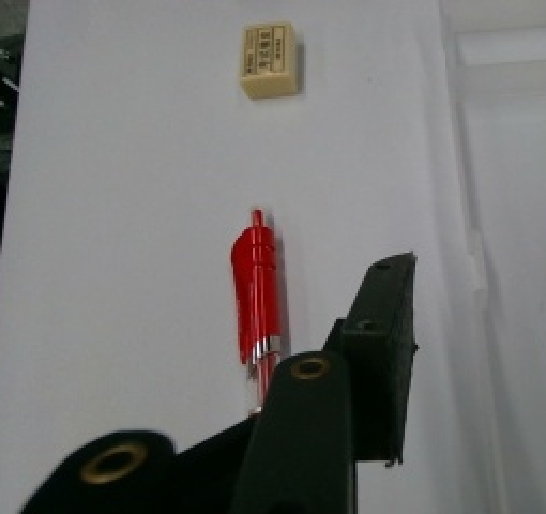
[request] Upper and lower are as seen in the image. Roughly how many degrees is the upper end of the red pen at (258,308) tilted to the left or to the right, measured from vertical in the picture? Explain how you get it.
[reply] Ends: upper (254,210); lower (262,409)
Result: Left by 2 degrees
